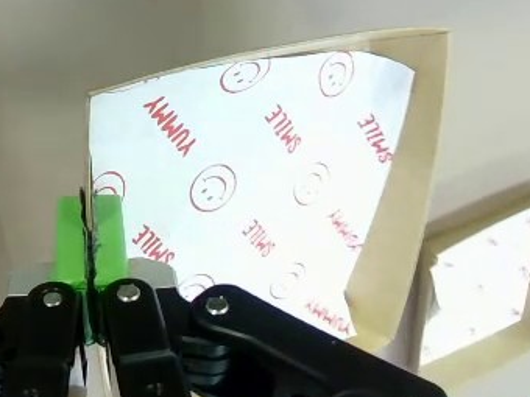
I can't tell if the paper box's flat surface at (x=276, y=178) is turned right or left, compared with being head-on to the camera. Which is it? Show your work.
Normal (right, down, forward): x=0.46, y=0.43, z=-0.77
Result: Right
